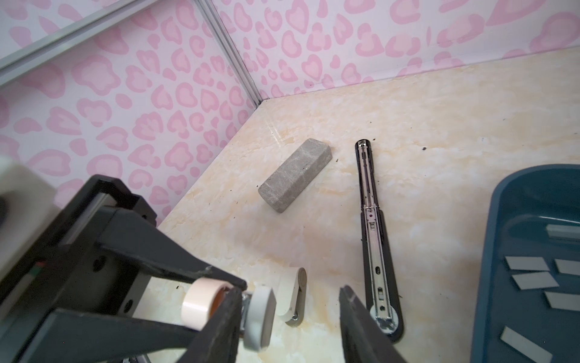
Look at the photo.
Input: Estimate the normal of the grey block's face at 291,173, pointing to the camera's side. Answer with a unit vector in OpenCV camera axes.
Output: (-0.41, -0.63, -0.66)
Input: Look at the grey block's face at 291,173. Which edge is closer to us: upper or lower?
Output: Lower.
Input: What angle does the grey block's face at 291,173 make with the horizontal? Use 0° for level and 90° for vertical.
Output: 1 degree.
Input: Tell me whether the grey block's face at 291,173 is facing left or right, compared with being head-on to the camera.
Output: Left.
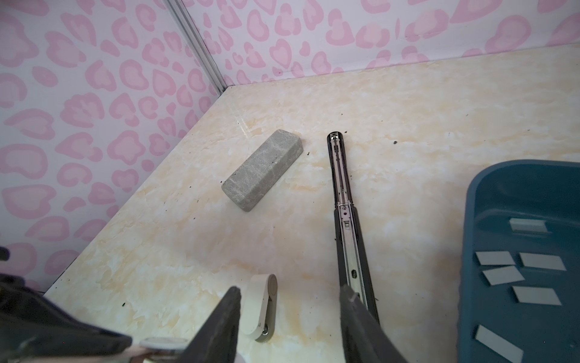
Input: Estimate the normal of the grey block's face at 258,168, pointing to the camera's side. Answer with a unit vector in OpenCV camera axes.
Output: (-0.30, -0.60, -0.74)
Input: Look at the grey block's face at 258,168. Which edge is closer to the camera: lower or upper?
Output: Lower.
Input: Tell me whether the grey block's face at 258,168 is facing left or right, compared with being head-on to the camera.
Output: Left.
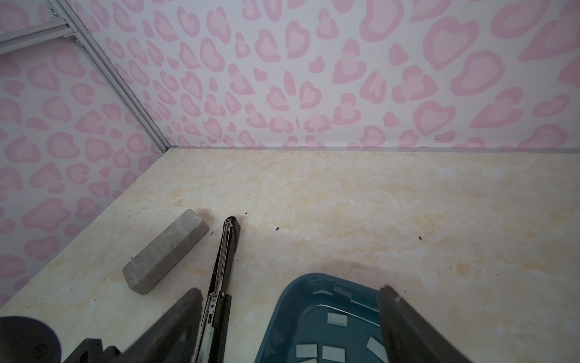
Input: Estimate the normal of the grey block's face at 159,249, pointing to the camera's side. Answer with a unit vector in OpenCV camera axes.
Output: (-0.23, -0.70, -0.68)
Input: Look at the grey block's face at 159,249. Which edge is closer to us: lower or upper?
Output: Lower.
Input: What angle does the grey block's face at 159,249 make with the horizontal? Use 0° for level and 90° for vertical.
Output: 1 degree.
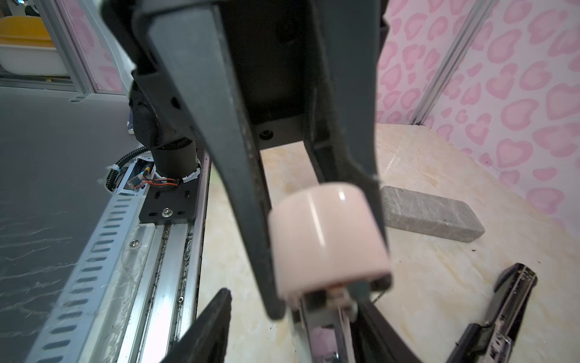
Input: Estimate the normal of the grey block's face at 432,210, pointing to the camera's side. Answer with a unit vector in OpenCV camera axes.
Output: (0.16, -0.73, -0.66)
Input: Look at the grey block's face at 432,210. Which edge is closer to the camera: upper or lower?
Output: Lower.
